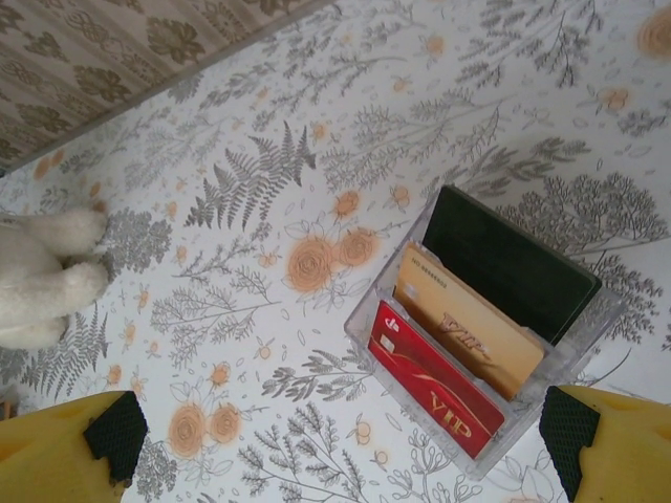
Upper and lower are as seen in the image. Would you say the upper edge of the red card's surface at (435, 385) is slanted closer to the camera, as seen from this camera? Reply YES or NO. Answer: YES
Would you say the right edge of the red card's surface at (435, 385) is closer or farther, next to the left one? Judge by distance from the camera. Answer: Closer.
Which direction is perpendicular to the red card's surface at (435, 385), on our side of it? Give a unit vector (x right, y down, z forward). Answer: (-0.78, 0.33, -0.53)
